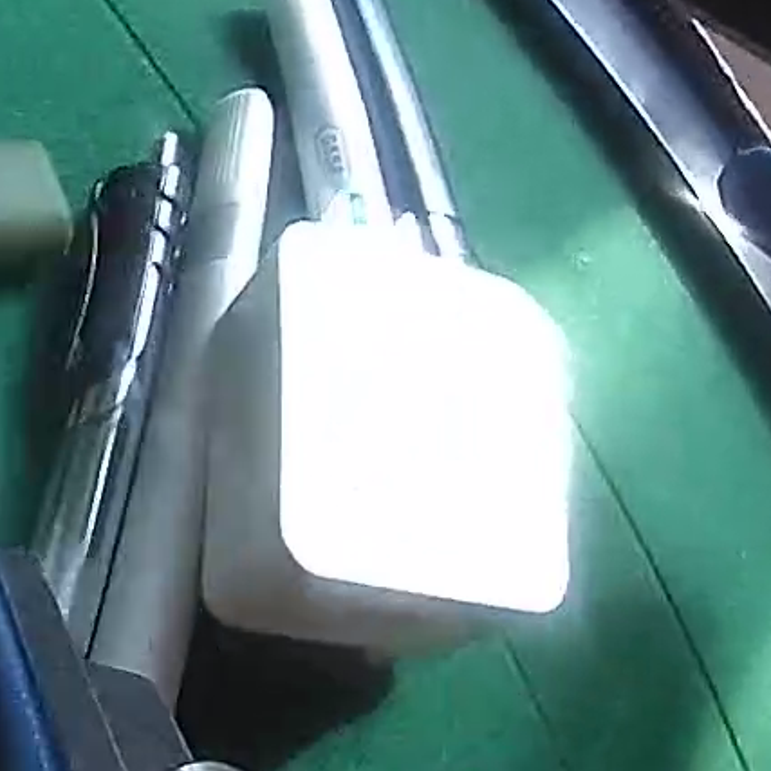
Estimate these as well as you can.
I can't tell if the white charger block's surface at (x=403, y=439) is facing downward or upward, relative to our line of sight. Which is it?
up

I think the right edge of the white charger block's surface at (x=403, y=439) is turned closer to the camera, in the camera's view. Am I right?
no

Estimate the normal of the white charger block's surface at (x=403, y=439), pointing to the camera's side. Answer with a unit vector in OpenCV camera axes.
x=0.50, y=-0.51, z=-0.70

